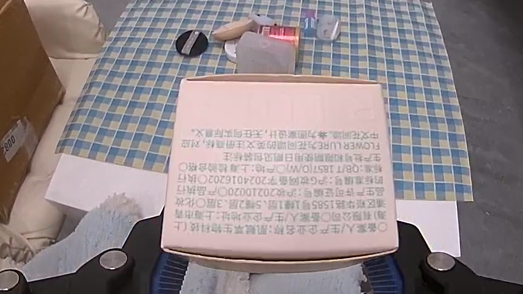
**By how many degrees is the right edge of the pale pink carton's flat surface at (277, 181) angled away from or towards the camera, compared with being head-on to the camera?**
away by 3°

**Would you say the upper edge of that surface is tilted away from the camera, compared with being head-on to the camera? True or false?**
true

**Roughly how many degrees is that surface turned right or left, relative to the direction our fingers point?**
right by 2°

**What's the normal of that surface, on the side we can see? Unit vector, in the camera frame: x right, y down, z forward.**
x=0.01, y=-0.33, z=-0.94

